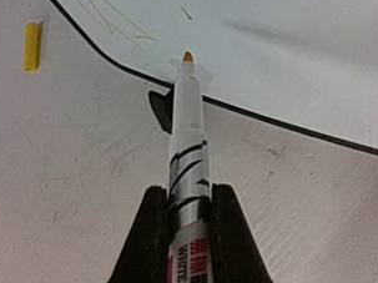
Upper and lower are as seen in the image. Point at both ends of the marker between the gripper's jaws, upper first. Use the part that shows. (187, 52) and (191, 282)
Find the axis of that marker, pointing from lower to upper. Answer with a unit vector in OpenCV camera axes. (-0.01, -0.73, 0.69)
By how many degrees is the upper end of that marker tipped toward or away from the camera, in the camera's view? Away by 44 deg
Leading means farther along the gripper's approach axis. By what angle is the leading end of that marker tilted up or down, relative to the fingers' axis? Down by 1 deg
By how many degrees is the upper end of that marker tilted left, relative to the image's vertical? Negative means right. 1
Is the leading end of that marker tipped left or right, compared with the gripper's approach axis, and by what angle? Left by 1 deg
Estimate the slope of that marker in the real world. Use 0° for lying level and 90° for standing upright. 27 deg
